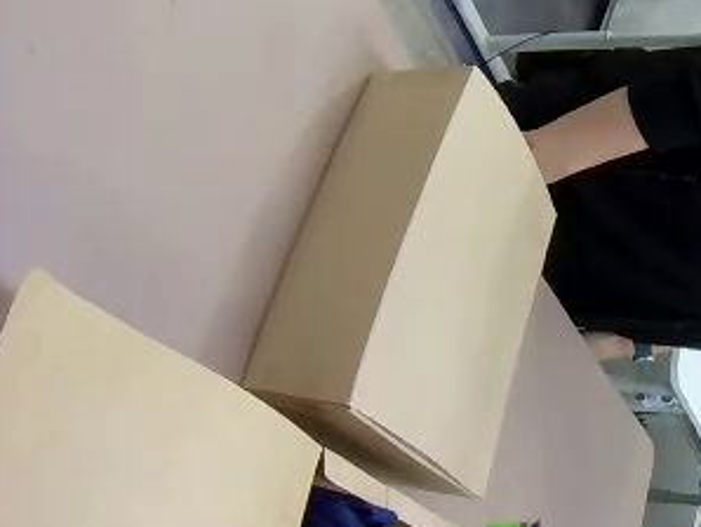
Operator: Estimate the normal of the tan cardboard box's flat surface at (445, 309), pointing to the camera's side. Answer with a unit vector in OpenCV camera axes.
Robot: x=0.78, y=0.04, z=-0.62
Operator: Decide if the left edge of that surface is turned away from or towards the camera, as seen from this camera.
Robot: Towards
